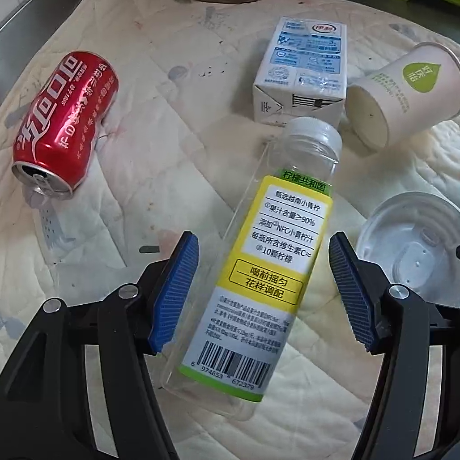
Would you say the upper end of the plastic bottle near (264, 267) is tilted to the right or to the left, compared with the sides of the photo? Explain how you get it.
Ends: upper (315, 118); lower (207, 409)
Result: Right
